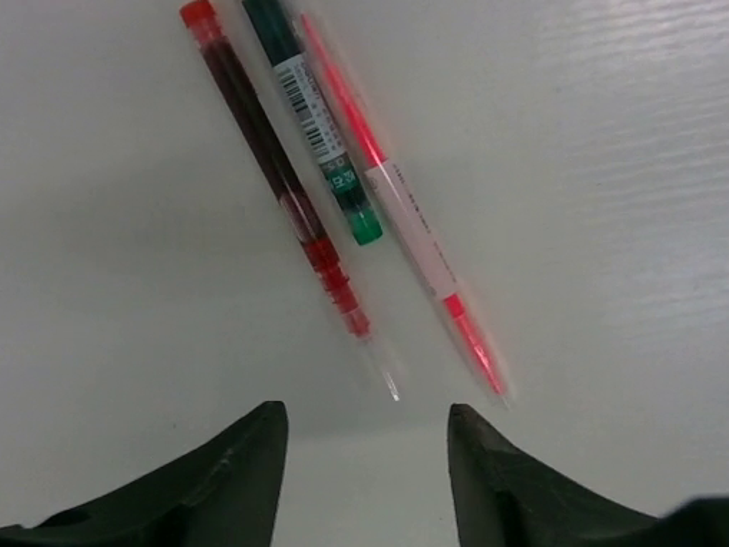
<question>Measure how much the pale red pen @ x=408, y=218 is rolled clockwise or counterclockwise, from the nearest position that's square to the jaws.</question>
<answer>30 deg counterclockwise</answer>
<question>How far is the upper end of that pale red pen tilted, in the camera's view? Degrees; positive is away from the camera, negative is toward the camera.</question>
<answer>-14</answer>
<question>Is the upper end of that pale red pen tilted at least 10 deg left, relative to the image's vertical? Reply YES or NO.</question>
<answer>YES</answer>
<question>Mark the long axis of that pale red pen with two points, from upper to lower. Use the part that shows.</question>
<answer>x=300, y=15 and x=502, y=398</answer>
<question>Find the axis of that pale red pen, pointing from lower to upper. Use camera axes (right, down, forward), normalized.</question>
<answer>x=-0.49, y=-0.83, z=-0.26</answer>
